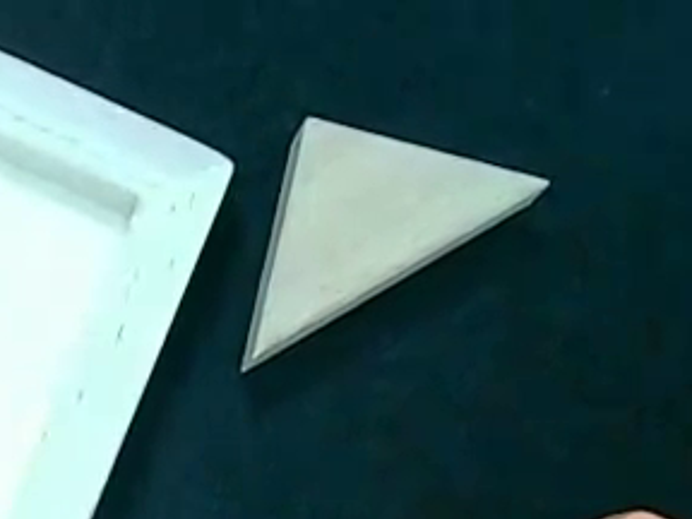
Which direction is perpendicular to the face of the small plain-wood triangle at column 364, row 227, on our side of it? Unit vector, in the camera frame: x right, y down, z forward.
(0.25, -0.29, -0.92)
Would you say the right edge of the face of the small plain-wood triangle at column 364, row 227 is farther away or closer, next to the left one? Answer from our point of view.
farther away
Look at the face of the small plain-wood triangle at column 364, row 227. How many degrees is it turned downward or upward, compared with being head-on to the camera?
up by 19°
